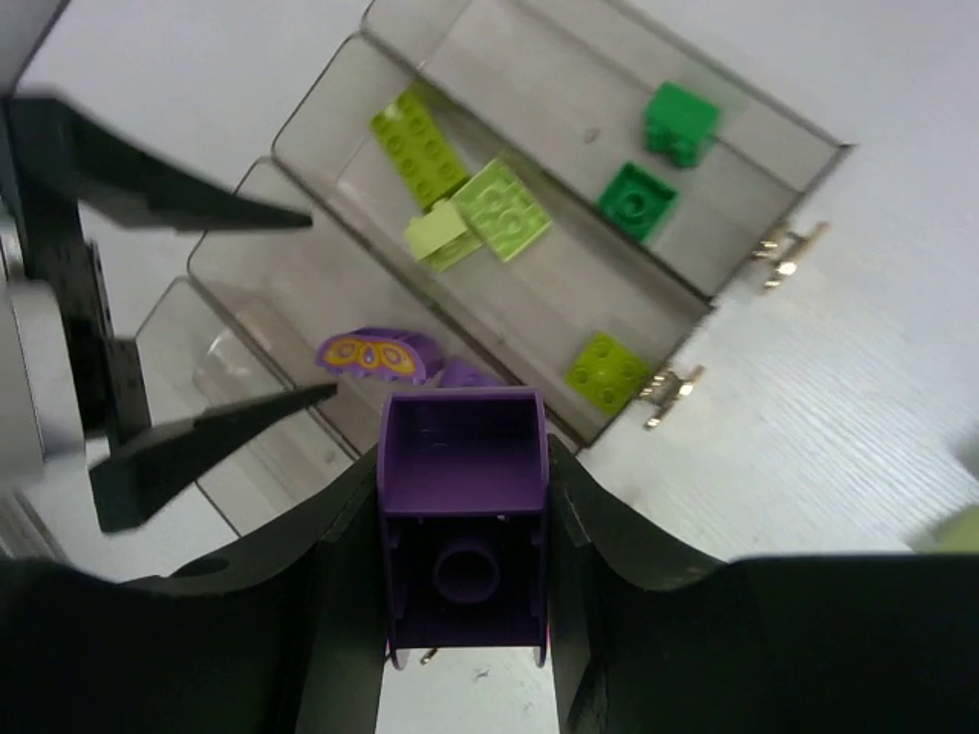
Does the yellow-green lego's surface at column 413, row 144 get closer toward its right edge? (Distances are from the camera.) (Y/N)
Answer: Y
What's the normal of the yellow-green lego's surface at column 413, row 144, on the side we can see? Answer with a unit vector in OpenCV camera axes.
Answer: [-0.30, -0.01, -0.95]
